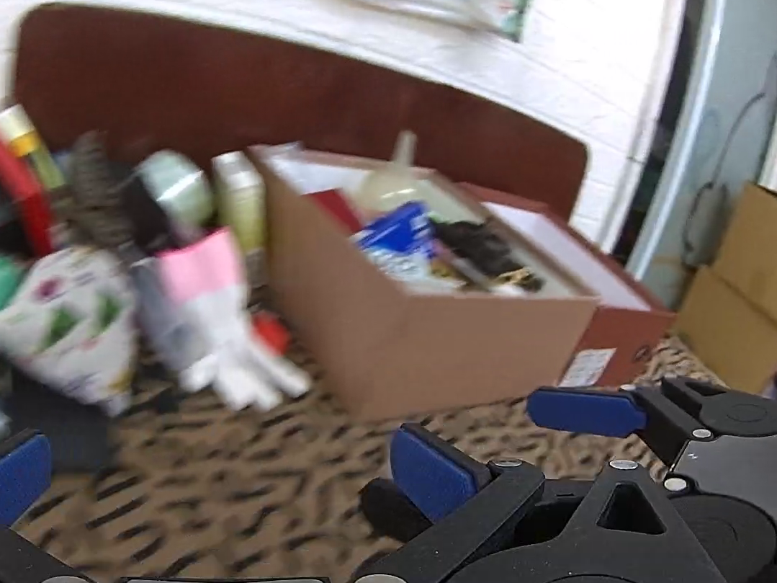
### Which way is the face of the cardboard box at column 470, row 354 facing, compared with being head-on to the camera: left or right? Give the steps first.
Normal (right, down, forward): x=0.51, y=0.53, z=-0.67
Result: Right.

